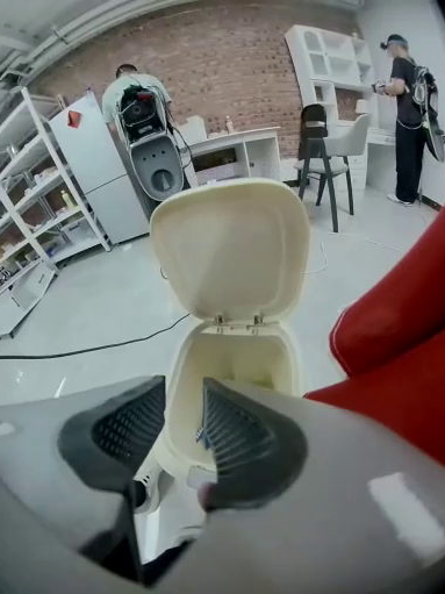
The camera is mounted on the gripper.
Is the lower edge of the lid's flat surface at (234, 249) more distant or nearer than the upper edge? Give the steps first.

Normal (right, down, forward): x=-0.10, y=0.80, z=-0.59
Result: More distant

